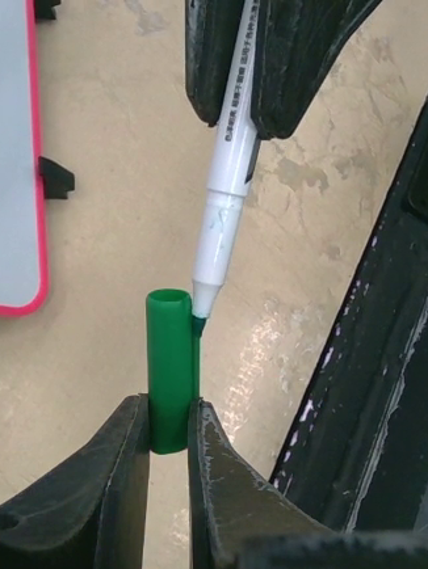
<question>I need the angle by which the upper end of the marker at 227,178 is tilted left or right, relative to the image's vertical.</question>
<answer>9 deg right</answer>
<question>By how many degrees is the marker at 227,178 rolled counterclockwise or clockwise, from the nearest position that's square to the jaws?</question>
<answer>9 deg clockwise</answer>
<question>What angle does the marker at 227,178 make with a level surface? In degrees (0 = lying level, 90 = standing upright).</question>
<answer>36 deg</answer>
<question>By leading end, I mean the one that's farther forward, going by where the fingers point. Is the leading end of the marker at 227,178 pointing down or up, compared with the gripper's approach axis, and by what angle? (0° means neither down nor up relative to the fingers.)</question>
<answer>60 deg up</answer>
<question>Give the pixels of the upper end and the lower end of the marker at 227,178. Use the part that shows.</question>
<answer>256,0 and 201,335</answer>
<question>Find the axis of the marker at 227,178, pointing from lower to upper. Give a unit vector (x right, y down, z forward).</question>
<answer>x=0.16, y=-0.96, z=-0.25</answer>
